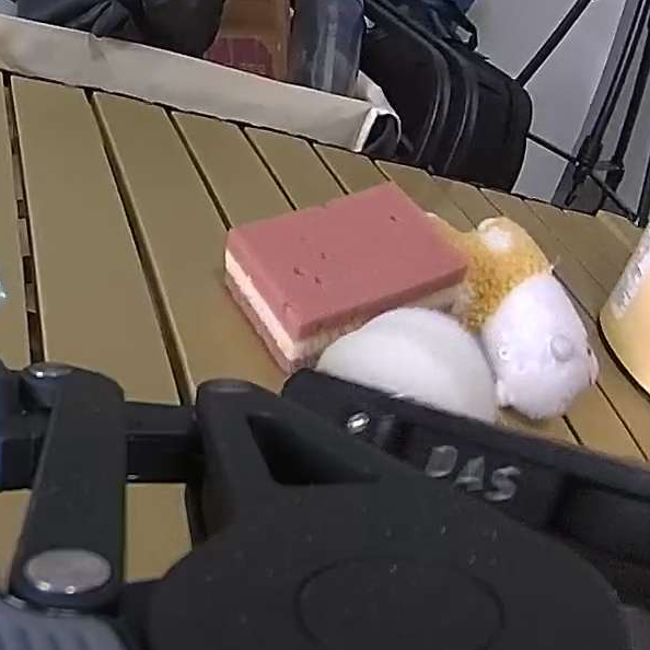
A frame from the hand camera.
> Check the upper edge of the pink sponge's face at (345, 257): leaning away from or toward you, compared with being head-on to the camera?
Away.
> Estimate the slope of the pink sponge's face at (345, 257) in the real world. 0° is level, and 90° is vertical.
20 deg.
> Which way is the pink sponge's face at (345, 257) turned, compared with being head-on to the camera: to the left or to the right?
Right.
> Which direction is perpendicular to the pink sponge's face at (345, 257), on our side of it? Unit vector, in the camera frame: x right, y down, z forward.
x=0.16, y=-0.71, z=-0.68
